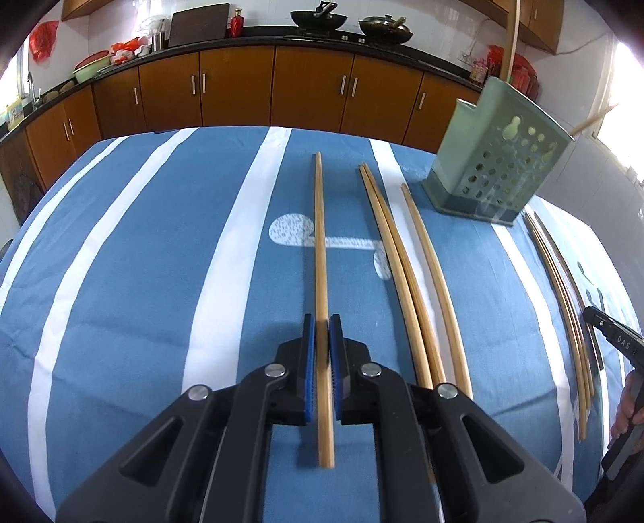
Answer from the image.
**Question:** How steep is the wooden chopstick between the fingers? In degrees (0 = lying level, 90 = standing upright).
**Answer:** 1°

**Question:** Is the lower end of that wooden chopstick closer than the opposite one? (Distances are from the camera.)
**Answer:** yes

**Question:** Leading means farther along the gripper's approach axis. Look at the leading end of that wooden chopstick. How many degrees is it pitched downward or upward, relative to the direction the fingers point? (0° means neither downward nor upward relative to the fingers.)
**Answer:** 36° up

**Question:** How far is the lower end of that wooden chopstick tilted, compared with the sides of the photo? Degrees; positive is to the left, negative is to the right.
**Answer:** -1

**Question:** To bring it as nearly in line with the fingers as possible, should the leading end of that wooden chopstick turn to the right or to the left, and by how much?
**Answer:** turn it 1° right

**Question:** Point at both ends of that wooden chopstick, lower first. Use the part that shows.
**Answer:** column 325, row 468 and column 318, row 151

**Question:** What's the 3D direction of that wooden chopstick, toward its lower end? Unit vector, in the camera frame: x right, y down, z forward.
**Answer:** [0.02, 0.78, -0.63]

